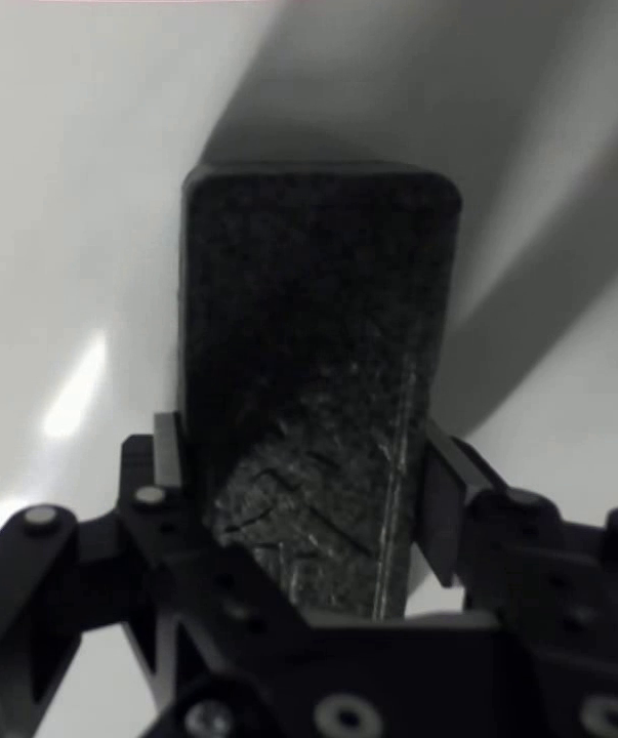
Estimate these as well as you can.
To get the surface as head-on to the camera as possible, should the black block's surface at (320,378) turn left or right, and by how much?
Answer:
turn it left by 13°
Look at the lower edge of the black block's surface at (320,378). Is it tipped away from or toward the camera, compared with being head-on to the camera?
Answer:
away
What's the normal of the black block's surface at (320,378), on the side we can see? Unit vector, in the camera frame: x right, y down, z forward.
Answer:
x=0.20, y=0.30, z=-0.93
